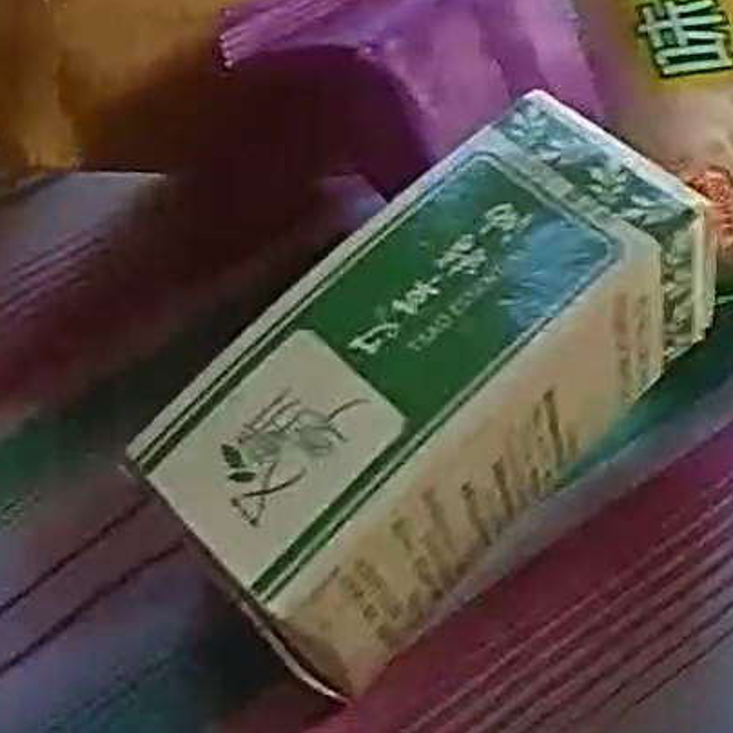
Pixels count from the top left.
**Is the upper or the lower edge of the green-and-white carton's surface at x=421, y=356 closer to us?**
Lower.

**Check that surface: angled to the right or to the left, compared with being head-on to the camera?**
Left.

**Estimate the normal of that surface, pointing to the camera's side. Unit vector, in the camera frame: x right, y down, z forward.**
(-0.22, -0.50, -0.84)

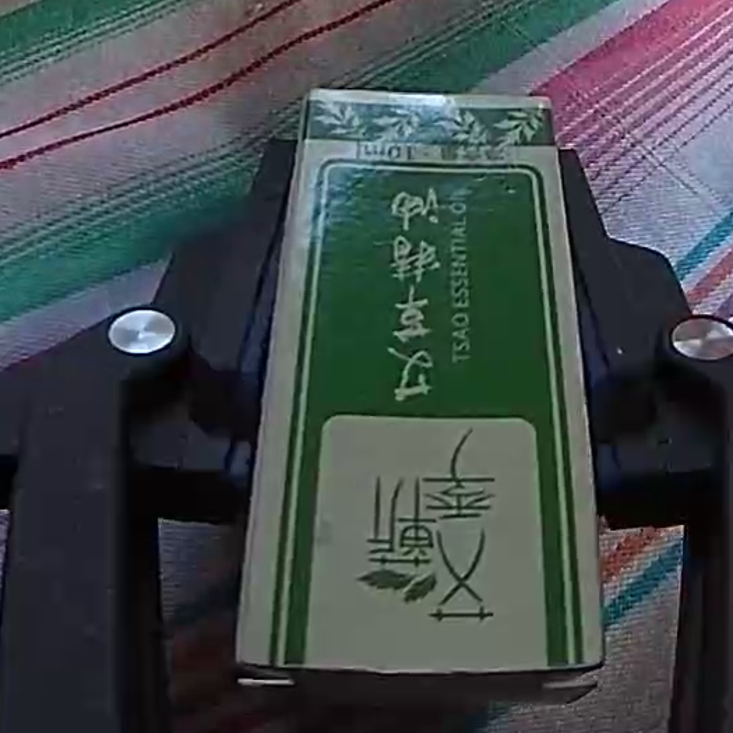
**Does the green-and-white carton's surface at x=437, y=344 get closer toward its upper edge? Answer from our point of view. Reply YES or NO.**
NO

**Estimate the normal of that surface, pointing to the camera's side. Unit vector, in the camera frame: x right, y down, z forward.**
(-0.03, -0.54, -0.84)

